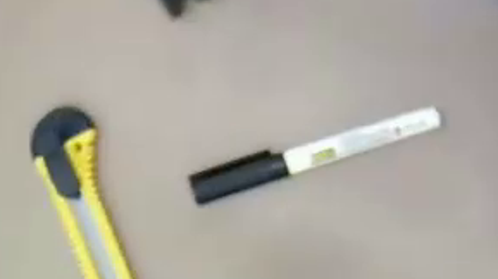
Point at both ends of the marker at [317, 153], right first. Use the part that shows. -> [441, 118] and [193, 191]
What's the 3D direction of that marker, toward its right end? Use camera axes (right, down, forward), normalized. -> [0.94, -0.31, 0.13]
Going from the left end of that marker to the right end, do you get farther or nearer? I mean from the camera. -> Farther
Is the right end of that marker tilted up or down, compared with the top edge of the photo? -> Up
